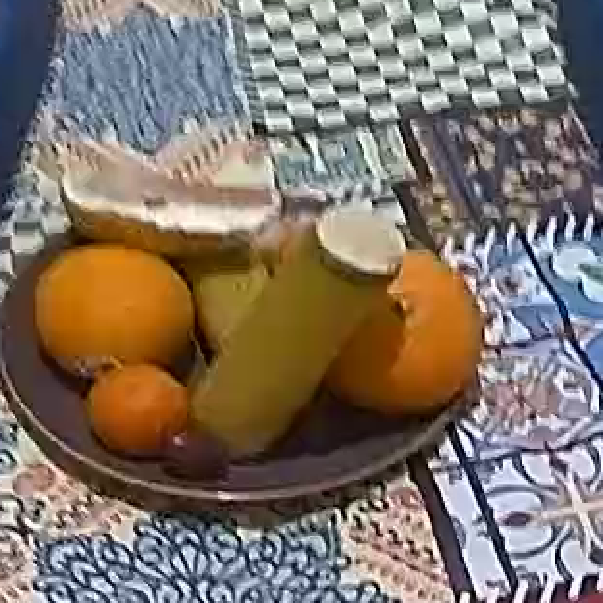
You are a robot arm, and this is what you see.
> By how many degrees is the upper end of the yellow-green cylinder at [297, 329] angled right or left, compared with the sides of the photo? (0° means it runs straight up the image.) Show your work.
Ends: upper [378, 211]; lower [213, 443]
Result: 36° right.
